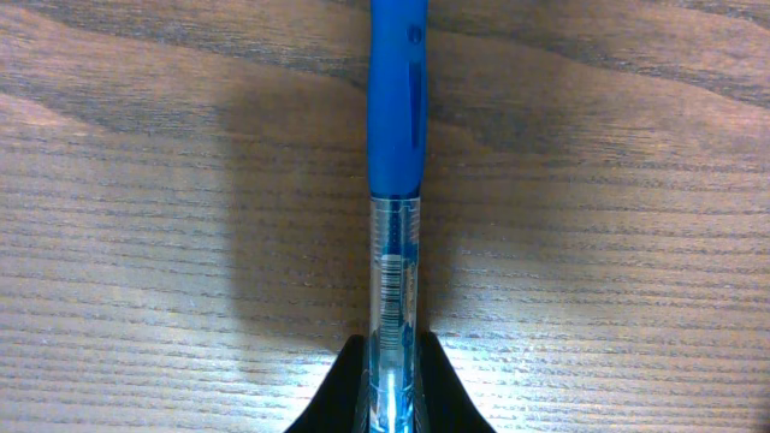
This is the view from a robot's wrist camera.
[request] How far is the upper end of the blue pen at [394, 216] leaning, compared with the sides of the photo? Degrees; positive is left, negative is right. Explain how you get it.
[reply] Ends: upper [400, 0]; lower [387, 432]
Result: -2
